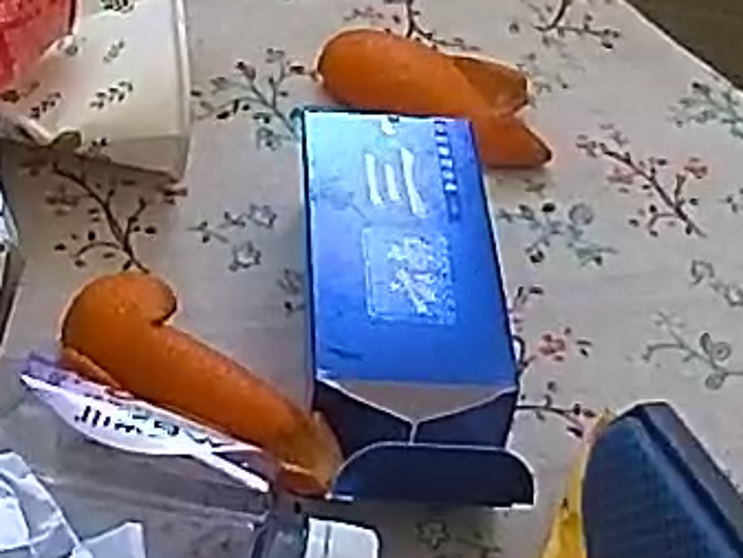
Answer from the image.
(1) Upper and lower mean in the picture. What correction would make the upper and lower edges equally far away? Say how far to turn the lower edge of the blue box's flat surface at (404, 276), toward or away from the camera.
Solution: Turn it 42° away from the camera.
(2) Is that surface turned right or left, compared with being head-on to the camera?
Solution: Right.
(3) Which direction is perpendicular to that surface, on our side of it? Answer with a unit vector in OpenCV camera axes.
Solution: [0.21, -0.65, -0.73]
